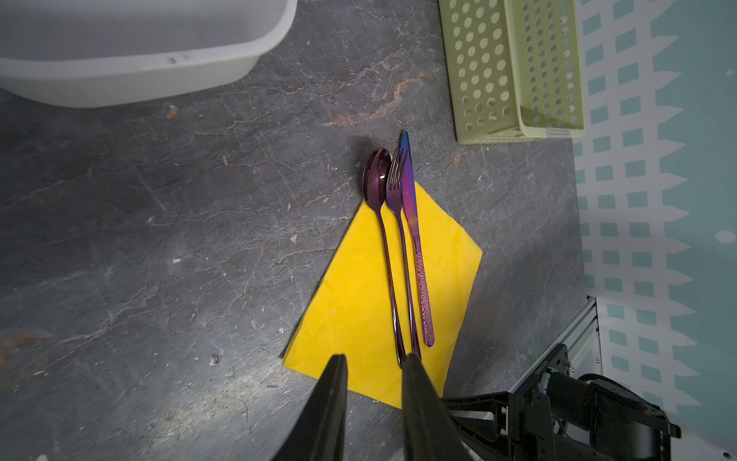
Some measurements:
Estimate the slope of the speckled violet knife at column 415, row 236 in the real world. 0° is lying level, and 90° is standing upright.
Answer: 2 deg
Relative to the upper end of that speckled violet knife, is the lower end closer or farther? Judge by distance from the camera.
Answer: farther
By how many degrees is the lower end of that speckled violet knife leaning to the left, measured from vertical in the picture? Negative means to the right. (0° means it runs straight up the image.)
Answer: -8
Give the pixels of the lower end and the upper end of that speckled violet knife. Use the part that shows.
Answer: column 430, row 346 and column 401, row 132
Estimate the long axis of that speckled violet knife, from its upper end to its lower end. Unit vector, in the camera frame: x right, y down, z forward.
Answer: x=0.16, y=0.98, z=0.13
